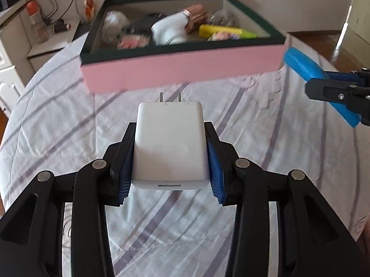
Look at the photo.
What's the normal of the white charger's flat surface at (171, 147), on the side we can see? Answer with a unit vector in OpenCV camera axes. [0.06, -0.41, -0.91]
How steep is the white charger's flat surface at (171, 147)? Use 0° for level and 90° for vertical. 8 degrees
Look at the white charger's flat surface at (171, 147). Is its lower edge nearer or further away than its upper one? Nearer
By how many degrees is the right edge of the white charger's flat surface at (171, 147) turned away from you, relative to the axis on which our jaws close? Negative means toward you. -2
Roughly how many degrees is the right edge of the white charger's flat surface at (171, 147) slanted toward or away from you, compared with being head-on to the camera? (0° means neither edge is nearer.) 0 degrees
